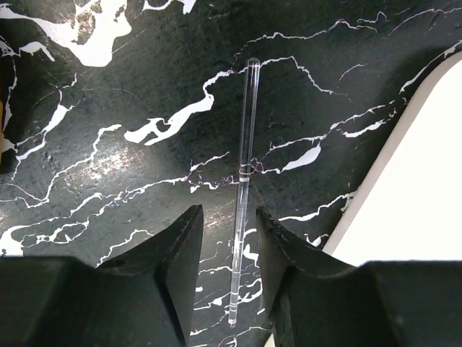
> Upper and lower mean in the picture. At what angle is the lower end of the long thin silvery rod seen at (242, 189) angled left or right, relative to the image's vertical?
5 degrees left
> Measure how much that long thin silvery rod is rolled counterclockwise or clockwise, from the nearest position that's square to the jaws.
3 degrees clockwise
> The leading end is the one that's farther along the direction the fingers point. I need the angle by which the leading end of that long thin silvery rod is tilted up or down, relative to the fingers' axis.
65 degrees up
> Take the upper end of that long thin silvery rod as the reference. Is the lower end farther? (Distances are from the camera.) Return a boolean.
True
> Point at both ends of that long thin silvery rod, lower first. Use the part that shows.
(231, 327) and (253, 58)
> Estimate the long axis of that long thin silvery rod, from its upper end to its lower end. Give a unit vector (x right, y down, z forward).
x=-0.05, y=0.91, z=0.41
